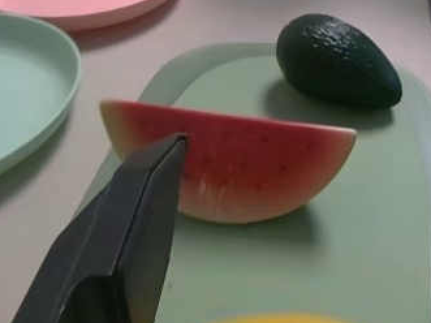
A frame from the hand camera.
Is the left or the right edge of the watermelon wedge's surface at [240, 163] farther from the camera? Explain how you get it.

Normal (right, down, forward): x=-0.17, y=0.46, z=-0.87
Result: The left edge

